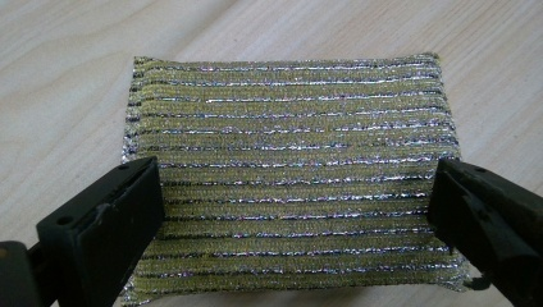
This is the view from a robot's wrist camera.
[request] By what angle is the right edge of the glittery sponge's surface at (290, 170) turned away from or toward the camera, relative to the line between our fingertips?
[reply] 1° away from the camera
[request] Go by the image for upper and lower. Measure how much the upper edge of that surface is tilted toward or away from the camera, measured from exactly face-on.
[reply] 8° away from the camera
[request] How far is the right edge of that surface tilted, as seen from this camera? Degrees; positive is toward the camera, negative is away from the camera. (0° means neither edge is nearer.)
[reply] -4
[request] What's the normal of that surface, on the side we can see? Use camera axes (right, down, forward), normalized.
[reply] x=0.01, y=-0.20, z=-0.98
